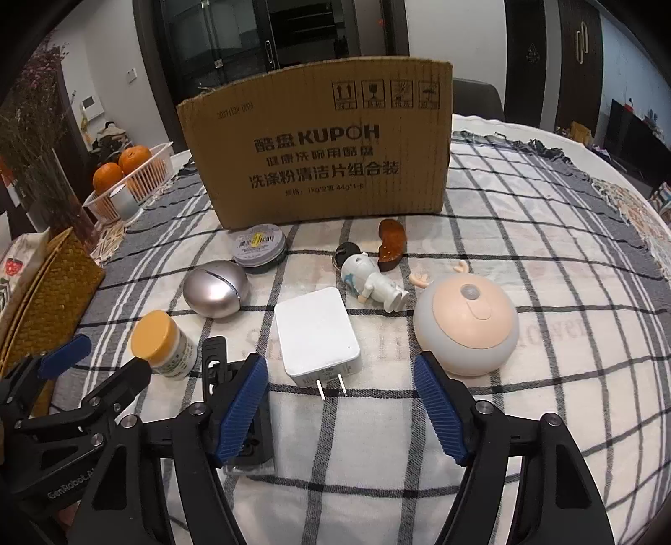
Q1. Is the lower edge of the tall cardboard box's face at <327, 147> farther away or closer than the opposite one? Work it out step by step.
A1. Normal (right, down, forward): [-0.05, 0.75, -0.66]
Result: Farther away.

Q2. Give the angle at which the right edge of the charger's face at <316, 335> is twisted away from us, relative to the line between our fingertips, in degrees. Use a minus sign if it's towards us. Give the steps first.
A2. Normal (right, down, forward): [-0.13, -0.67, -0.73]
Line between the fingertips: [1.00, 0.00, -0.01]
Result: -7

